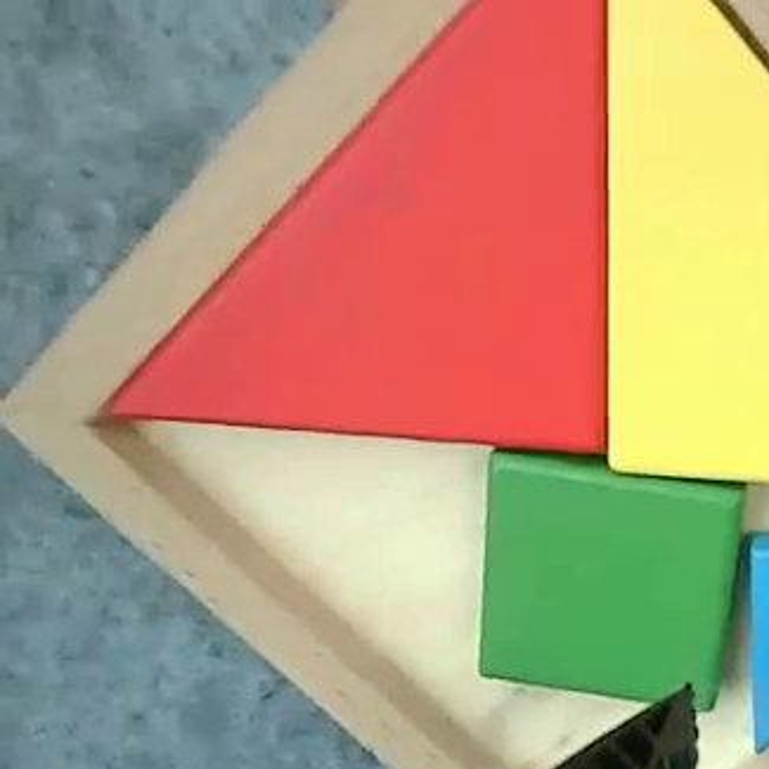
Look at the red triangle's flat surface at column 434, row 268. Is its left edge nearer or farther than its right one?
farther
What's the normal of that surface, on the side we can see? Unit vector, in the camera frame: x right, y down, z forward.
x=-0.39, y=0.23, z=-0.89
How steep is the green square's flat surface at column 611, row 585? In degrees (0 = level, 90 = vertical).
1°
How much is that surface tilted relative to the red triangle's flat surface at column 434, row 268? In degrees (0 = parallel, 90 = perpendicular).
2°
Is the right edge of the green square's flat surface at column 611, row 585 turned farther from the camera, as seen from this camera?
no
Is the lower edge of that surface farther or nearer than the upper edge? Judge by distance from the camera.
farther
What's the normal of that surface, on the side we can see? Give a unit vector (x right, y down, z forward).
x=-0.36, y=0.24, z=-0.90
